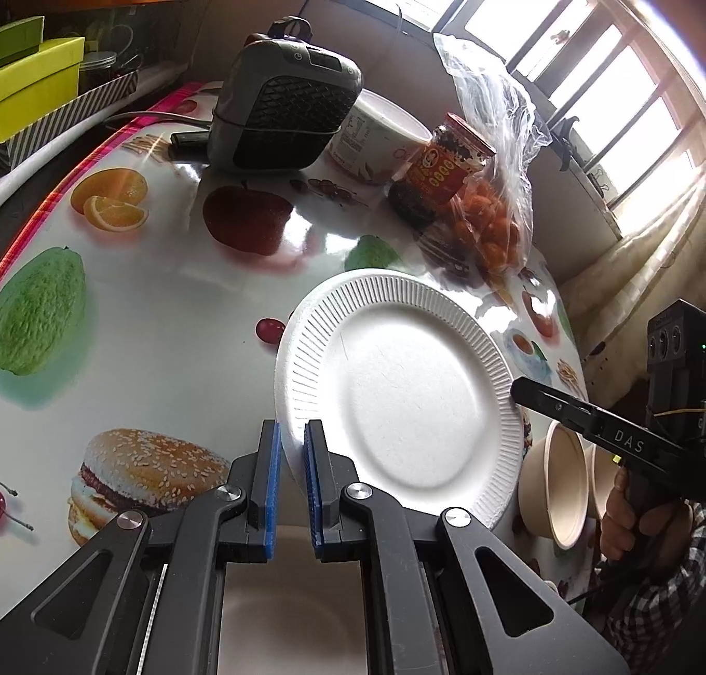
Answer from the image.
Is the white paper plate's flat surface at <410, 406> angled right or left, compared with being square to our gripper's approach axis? Right
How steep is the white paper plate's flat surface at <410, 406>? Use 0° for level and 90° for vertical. 2 degrees
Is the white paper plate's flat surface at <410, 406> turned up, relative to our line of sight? Yes
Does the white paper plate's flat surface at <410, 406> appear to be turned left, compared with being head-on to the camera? No
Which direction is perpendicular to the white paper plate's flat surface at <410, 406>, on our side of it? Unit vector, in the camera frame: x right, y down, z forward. (0.48, -0.42, -0.77)
